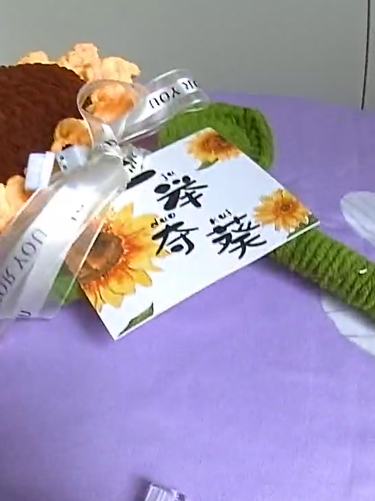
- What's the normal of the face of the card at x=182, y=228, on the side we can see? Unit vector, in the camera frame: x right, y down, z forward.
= (-0.12, -0.57, -0.81)
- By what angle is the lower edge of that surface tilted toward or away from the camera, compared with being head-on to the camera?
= 38° toward
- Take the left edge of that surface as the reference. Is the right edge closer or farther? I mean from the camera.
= closer
